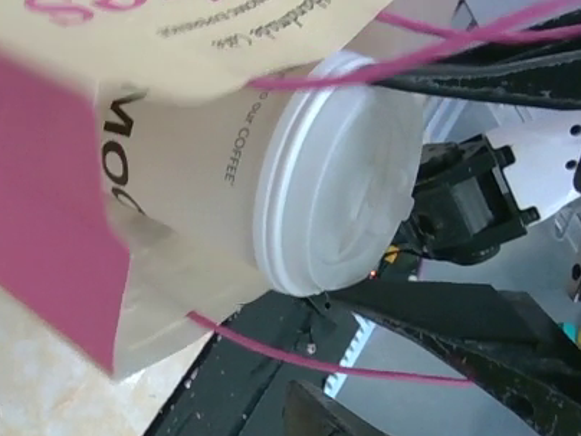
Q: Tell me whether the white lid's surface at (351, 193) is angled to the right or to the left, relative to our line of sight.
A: Right.
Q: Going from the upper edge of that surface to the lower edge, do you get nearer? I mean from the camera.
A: No.
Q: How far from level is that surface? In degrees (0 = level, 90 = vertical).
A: 29 deg.
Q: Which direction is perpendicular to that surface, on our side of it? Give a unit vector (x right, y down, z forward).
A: x=0.77, y=0.30, z=-0.56
